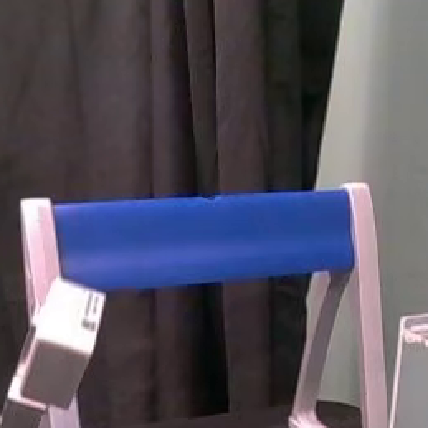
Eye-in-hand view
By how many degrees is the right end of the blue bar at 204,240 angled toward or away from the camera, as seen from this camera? 24° away from the camera
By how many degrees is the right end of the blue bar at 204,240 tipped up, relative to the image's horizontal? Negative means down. 4
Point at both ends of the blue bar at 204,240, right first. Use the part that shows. 352,230 and 57,250
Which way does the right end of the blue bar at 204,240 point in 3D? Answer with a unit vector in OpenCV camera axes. (0.92, -0.04, 0.40)
